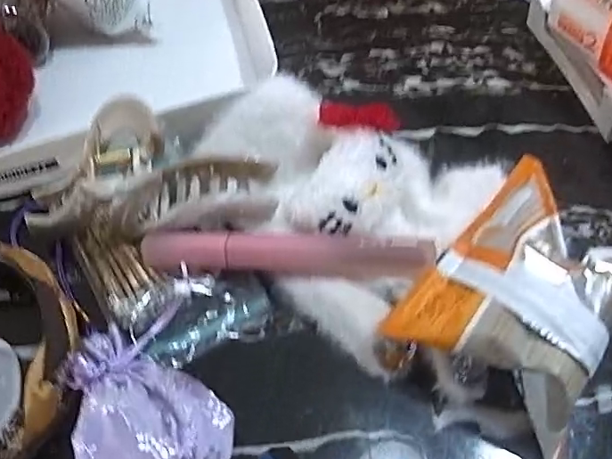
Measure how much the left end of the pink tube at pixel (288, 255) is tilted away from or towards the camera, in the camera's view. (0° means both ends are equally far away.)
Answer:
Away by 8°.
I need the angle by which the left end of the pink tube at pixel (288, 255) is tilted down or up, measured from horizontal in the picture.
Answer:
Up by 3°.
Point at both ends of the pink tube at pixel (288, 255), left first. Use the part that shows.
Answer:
(140, 249) and (435, 263)
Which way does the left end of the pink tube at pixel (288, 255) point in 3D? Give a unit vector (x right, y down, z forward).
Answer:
x=-0.99, y=-0.03, z=0.10
